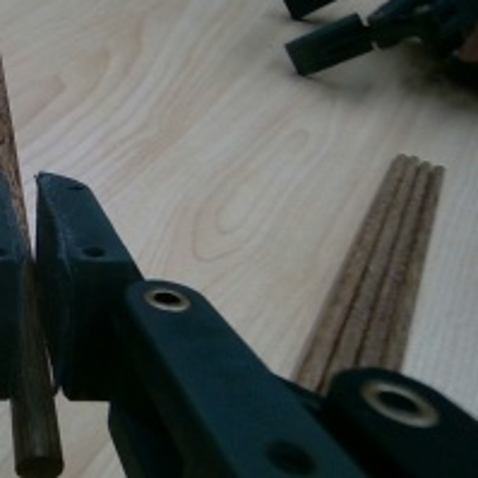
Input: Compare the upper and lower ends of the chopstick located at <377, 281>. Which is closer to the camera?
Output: lower
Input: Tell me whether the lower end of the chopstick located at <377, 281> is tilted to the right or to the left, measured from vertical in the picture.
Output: left
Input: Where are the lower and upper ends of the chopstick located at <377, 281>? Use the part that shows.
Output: <330, 399> and <427, 159>
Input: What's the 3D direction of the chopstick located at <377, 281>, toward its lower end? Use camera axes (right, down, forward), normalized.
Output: x=-0.35, y=0.55, z=-0.76
